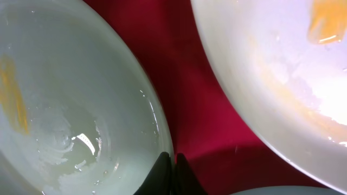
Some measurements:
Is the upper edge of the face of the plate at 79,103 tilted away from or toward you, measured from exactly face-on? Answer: Toward
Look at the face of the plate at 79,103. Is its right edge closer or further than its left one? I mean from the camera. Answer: Closer
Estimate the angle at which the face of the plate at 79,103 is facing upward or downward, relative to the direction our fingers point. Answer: Up by 6 degrees
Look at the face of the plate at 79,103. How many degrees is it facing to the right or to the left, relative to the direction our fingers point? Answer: Left by 13 degrees
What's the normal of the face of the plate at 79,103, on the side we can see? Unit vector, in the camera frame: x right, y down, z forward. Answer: (-0.22, 0.32, -0.92)
